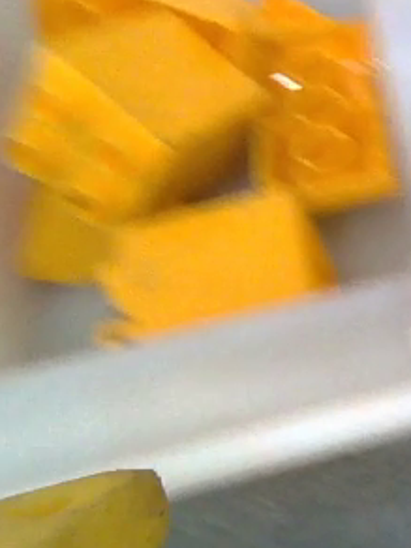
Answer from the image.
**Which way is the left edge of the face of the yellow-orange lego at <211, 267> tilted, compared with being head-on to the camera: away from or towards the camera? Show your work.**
Normal (right, down, forward): (-0.31, -0.50, -0.81)
Result: Away.

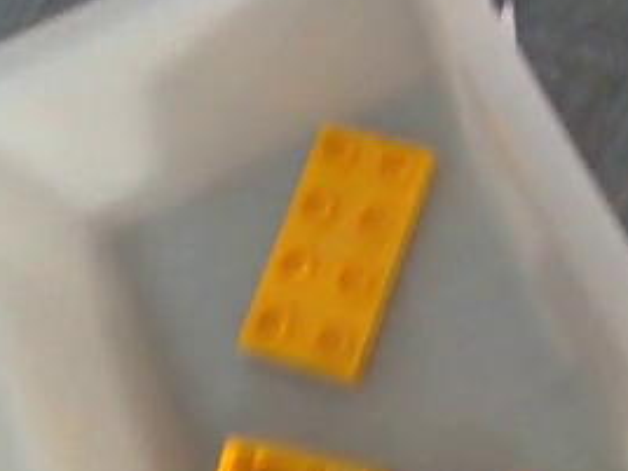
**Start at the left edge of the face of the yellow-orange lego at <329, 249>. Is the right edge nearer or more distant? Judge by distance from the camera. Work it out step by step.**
Normal (right, down, forward): (-0.21, -0.29, -0.93)
Result: Nearer.

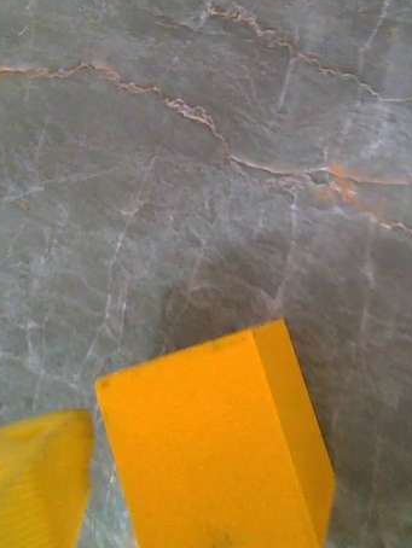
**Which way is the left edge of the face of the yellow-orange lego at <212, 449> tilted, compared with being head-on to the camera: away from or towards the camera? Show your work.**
Normal (right, down, forward): (-0.31, -0.02, -0.95)
Result: Away.

